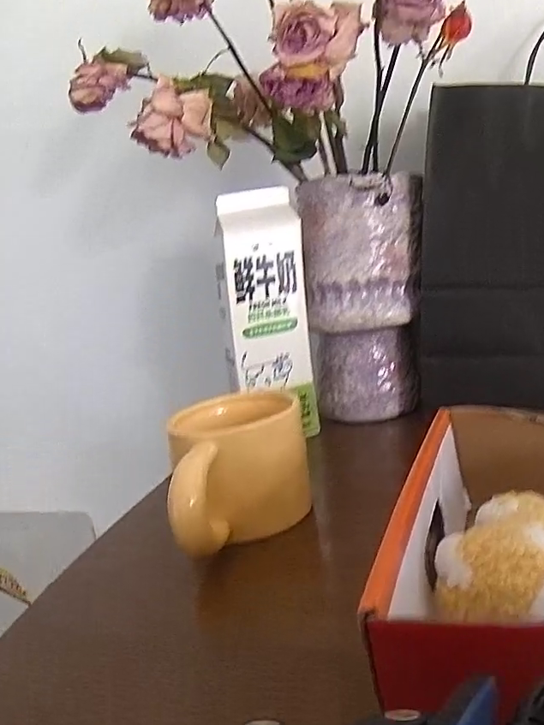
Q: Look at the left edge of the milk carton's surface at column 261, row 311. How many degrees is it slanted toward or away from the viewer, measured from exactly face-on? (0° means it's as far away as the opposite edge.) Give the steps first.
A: Normal (right, down, forward): [0.23, 0.13, -0.97]
Result: 12° toward
